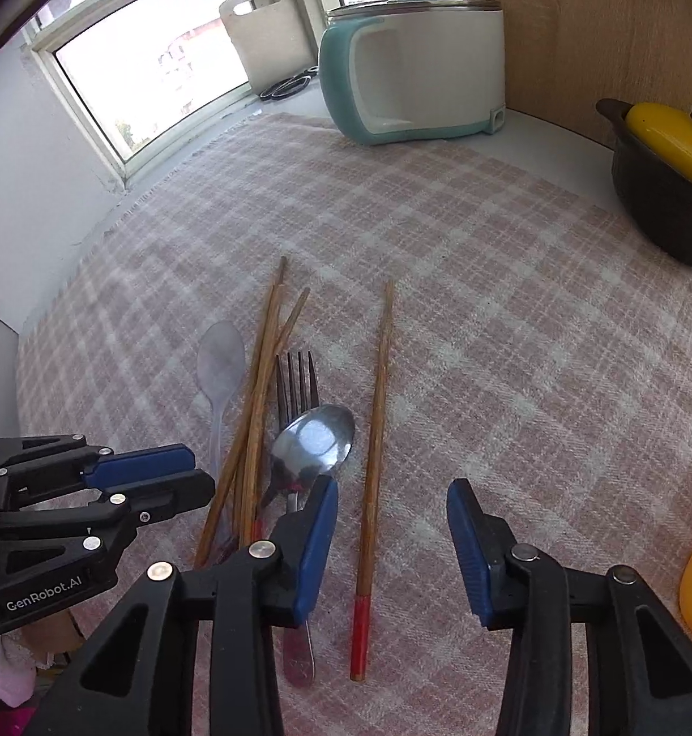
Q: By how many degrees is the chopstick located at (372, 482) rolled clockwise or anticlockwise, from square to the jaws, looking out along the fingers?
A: 5 deg clockwise
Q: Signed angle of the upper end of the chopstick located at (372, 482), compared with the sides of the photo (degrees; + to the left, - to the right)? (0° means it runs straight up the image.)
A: -5
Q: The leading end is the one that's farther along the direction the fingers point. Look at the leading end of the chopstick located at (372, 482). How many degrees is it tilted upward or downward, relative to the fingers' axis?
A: 53 deg up
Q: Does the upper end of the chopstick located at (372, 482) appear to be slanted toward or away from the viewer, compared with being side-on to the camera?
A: away
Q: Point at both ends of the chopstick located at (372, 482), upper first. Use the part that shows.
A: (389, 279) and (357, 681)
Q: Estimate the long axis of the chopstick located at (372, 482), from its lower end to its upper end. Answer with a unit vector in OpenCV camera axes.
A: (0.12, -0.90, 0.42)
